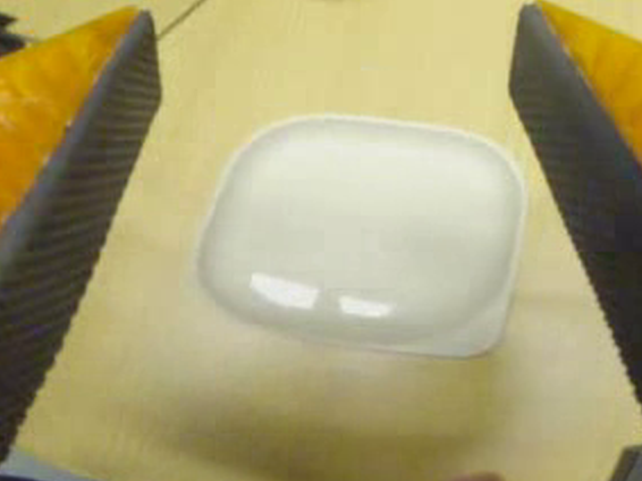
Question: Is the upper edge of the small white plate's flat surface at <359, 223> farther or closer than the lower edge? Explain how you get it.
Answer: Normal (right, down, forward): (-0.17, -0.25, -0.95)
Result: farther

